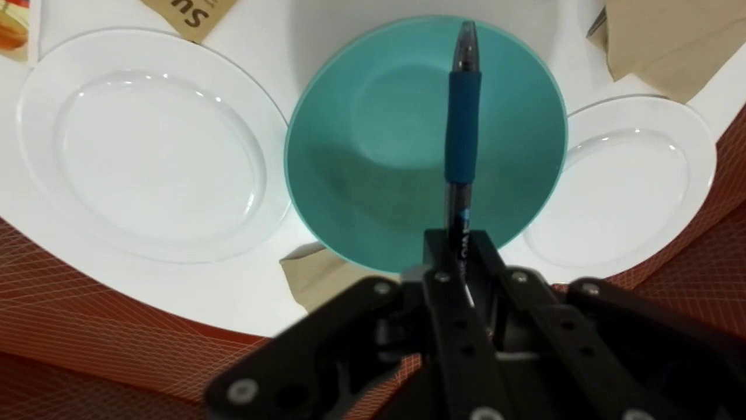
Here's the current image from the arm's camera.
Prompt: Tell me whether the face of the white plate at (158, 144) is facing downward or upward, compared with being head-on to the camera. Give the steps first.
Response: Normal (right, down, forward): (0.09, 0.56, -0.83)
Result: Down.

